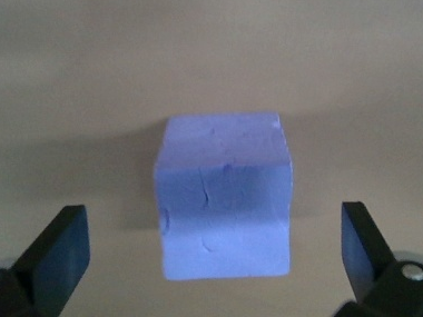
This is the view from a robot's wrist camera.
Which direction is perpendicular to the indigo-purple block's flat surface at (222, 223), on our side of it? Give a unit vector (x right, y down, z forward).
x=-0.03, y=0.46, z=-0.89

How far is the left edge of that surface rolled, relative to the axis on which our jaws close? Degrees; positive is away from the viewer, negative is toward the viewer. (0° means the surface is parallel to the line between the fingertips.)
-2

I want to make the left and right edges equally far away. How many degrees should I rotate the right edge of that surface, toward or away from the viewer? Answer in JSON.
{"turn": "away", "degrees": 1}

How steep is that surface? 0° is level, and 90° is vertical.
6 degrees

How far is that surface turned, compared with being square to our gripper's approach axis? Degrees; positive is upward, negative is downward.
-7

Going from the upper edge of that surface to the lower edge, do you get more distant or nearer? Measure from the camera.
more distant

